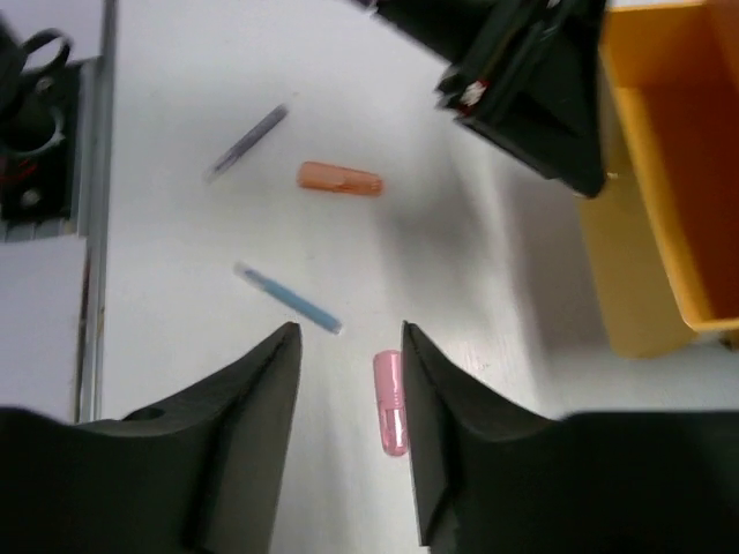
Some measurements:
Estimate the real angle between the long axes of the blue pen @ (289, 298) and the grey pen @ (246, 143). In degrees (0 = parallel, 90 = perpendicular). 78 degrees
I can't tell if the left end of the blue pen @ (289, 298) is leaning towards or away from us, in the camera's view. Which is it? away from us
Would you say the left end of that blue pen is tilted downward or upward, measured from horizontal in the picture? upward
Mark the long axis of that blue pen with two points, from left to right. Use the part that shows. (235, 266) and (341, 329)
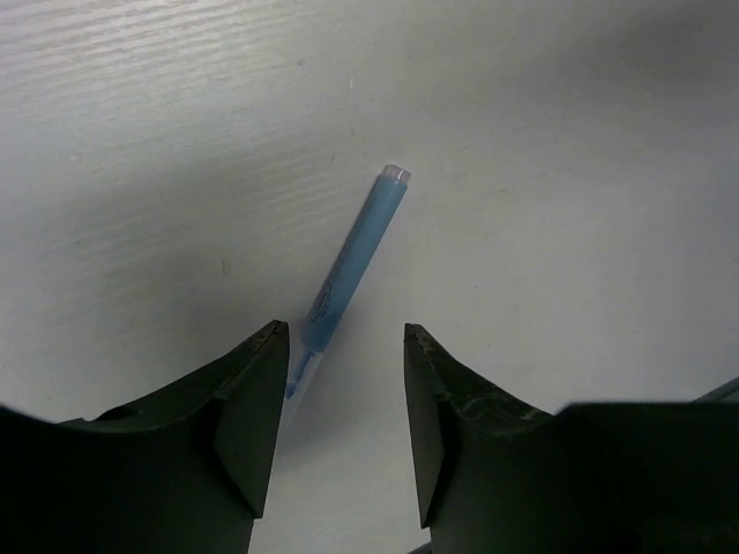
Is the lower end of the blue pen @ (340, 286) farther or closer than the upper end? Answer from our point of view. farther
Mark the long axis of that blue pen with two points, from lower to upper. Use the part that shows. (281, 407) and (399, 167)
